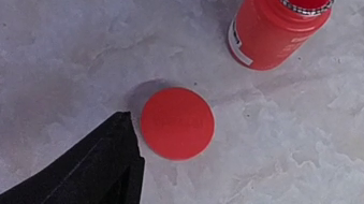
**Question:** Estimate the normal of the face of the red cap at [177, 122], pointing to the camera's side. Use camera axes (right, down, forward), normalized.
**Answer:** (0.12, -0.17, -0.98)

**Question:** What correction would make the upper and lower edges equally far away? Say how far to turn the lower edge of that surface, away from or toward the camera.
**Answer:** turn it 7° away from the camera

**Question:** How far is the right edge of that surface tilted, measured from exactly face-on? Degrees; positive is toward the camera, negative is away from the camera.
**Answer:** -6

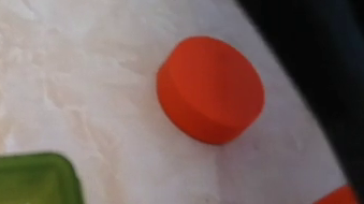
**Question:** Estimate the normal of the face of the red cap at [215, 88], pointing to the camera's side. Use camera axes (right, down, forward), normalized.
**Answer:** (0.44, -0.52, -0.73)

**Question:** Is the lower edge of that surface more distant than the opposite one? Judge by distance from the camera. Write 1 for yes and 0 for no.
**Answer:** 0

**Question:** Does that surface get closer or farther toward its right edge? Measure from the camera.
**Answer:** farther

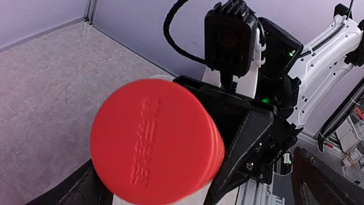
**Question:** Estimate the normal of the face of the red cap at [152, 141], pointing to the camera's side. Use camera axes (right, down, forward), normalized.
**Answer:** (-0.21, -0.24, -0.95)

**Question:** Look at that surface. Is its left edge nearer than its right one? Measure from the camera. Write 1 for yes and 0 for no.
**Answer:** 0

